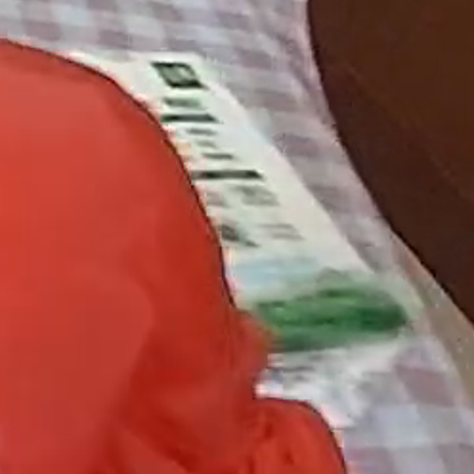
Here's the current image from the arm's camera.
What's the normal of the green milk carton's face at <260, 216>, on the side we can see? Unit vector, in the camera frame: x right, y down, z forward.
x=0.36, y=-0.76, z=-0.54
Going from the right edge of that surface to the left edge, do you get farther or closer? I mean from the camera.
closer
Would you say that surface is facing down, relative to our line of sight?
no
